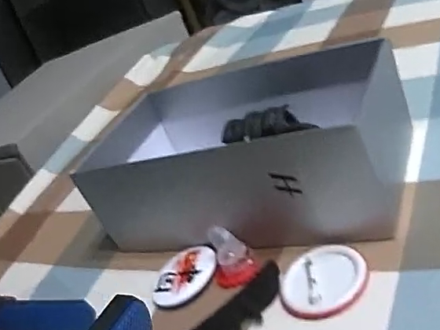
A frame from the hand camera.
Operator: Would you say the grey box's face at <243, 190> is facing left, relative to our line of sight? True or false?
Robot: True.
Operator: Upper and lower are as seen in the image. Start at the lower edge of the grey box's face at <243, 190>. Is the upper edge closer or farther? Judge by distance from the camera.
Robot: Closer.
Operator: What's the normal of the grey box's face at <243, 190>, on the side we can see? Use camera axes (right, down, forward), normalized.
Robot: [-0.40, 0.59, -0.70]
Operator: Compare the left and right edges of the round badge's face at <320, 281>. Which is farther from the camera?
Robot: Left.
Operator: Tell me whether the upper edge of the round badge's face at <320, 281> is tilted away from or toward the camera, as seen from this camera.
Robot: Away.
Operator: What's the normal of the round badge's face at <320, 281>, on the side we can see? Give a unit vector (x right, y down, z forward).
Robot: [-0.40, -0.79, -0.46]
